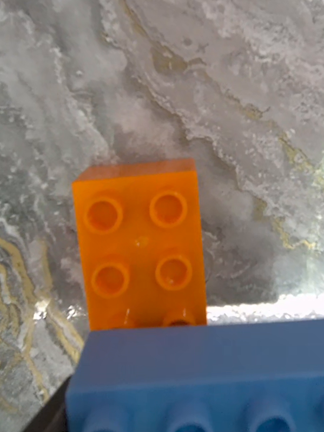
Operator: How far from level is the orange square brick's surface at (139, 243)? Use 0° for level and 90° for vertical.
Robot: 2°
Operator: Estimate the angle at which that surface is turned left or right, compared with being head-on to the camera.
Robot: 3° left
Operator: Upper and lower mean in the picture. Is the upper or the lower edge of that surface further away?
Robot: The lower edge
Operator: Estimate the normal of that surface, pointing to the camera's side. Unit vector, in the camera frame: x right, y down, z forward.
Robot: (-0.01, 0.28, -0.96)
